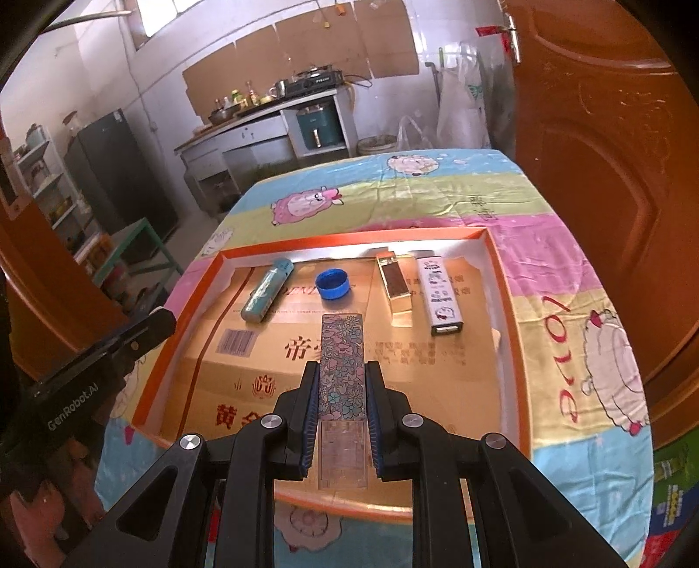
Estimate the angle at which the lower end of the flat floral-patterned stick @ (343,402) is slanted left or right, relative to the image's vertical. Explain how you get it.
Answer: Ends: lower (345,489); upper (342,313)
Result: right by 1 deg
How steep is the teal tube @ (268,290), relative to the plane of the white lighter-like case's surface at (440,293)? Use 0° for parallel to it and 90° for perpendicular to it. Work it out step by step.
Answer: Ends: upper (289,259); lower (247,322)
Axis, lower to upper (right, down, forward): (0.27, -0.66, 0.70)
Other normal: (-0.18, -0.70, -0.69)
Result: 4 deg
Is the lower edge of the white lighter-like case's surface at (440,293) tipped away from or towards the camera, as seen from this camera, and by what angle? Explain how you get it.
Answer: Normal (right, down, forward): (-0.18, -0.70, -0.69)
Result: towards by 43 deg
